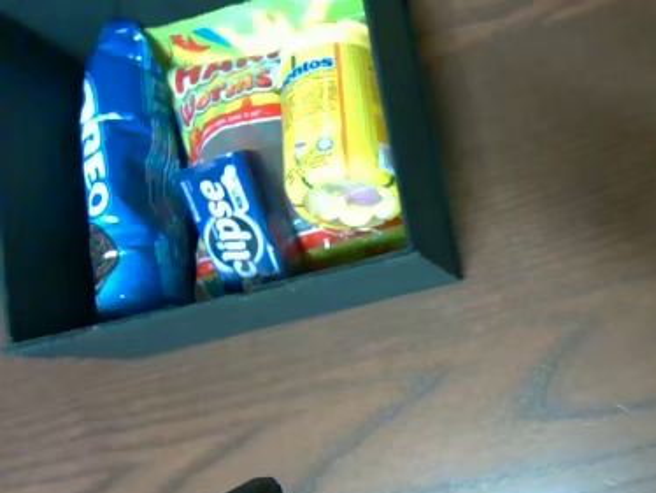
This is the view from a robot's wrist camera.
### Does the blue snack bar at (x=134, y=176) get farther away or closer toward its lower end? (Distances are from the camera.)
Closer.

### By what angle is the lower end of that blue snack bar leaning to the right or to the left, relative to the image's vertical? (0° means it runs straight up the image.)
To the right by 5 deg.

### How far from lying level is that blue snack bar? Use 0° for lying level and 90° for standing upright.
1 deg.

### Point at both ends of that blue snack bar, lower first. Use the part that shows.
(x=147, y=317) and (x=119, y=19)

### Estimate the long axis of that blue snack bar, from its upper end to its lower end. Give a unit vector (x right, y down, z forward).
x=0.11, y=0.94, z=-0.32

